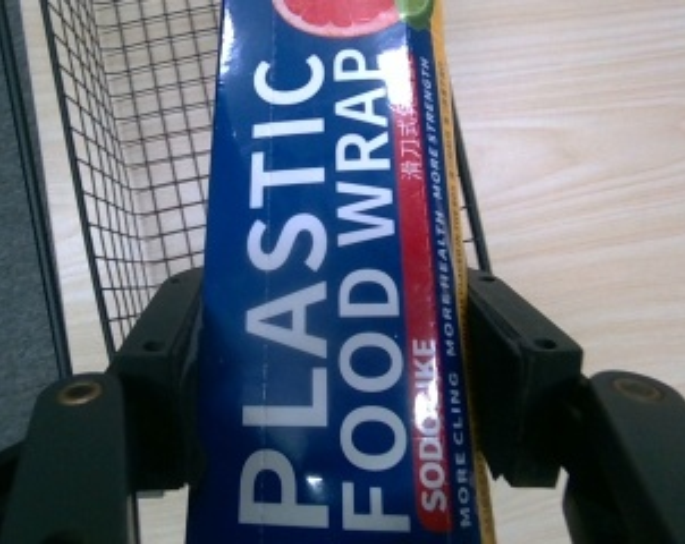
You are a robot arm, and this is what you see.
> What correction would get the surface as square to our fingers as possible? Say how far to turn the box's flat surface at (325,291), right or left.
Turn it 8° right.
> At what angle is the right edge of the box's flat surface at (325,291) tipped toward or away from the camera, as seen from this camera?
2° toward the camera.
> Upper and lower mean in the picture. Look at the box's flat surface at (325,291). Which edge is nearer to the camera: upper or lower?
The lower edge.
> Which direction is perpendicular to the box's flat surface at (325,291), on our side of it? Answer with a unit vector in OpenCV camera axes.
[0.00, -0.28, -0.96]
